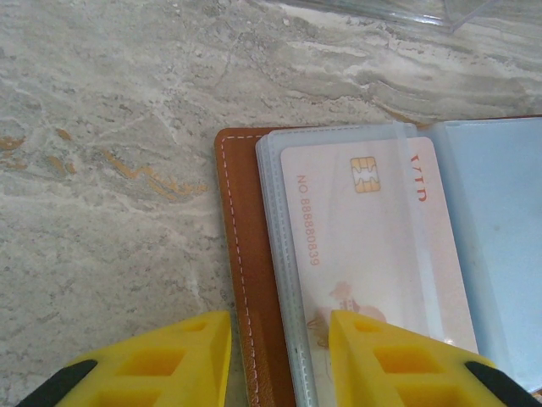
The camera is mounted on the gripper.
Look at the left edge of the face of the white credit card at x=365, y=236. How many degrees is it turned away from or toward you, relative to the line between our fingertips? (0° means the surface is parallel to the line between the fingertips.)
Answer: Toward me by 12 degrees.
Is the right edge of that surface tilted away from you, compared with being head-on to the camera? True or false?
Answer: True.
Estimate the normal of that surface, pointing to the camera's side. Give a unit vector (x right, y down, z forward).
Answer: x=0.18, y=-0.17, z=-0.97
